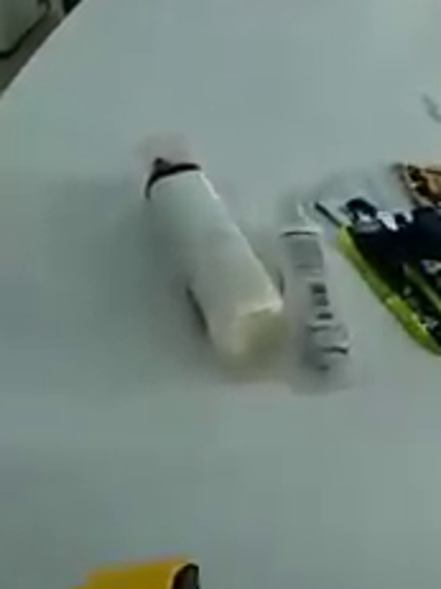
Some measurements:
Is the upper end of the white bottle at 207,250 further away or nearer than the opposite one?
Further away
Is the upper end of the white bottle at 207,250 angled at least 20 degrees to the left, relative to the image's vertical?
Yes
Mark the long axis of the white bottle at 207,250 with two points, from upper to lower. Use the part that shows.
155,146 and 266,351
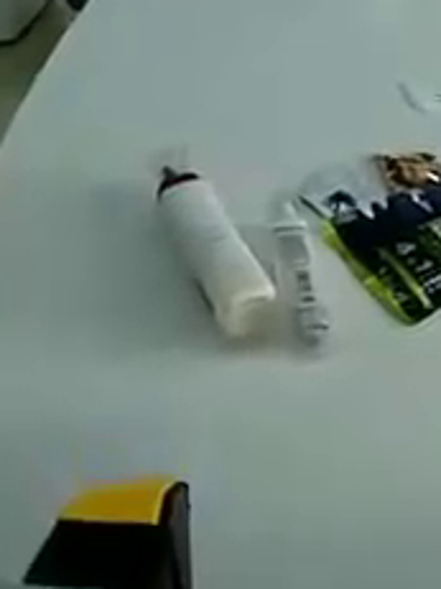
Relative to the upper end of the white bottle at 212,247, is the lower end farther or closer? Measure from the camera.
Closer
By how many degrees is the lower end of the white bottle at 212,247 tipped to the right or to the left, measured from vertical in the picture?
Right by 31 degrees
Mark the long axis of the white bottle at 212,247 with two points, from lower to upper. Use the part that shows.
261,325 and 167,166
